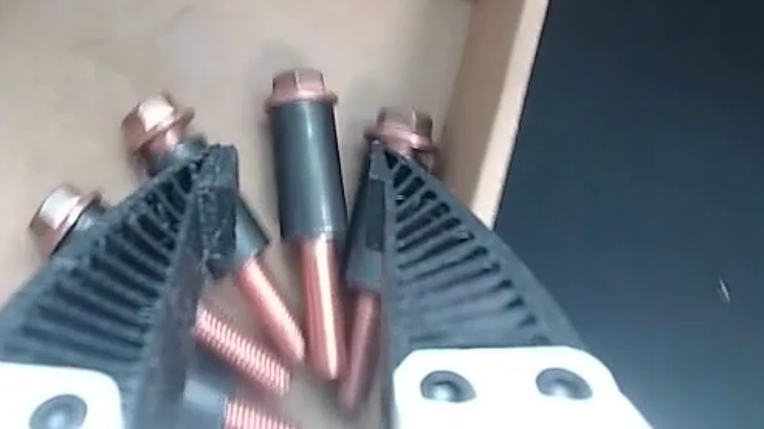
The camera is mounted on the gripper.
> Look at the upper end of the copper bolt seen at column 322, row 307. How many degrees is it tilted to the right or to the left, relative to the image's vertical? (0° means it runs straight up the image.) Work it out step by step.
Ends: upper column 316, row 239; lower column 329, row 379
Result: to the left by 5 degrees
